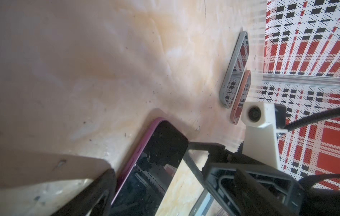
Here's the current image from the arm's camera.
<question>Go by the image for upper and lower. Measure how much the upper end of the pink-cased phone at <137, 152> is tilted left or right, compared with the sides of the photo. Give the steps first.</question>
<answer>Ends: upper <159, 115>; lower <108, 202>
Result: Right by 30 degrees</answer>
